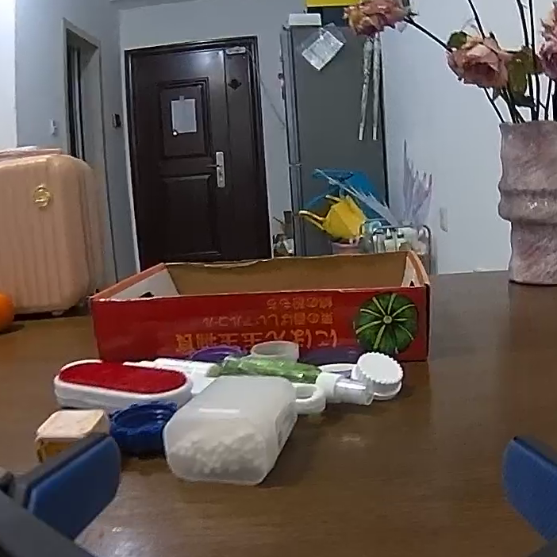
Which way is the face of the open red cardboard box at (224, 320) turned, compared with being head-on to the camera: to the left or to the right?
Left.
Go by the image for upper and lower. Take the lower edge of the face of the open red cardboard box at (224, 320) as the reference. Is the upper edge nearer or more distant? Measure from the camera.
Nearer.
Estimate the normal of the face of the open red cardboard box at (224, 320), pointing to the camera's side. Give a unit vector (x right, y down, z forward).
(-0.13, 0.20, -0.97)
